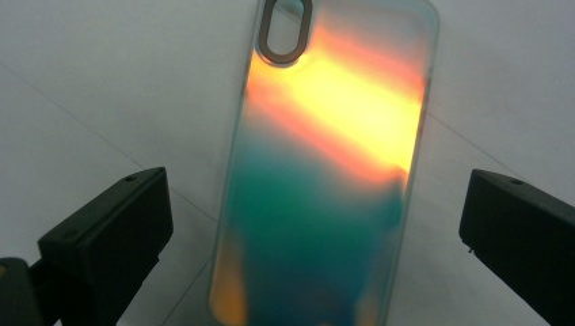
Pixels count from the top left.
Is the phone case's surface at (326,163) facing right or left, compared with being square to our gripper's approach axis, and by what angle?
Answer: 3° left
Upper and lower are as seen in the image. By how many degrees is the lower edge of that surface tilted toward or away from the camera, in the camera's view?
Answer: 1° away from the camera
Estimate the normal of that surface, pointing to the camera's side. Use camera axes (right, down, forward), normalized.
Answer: [-0.04, 0.01, -1.00]
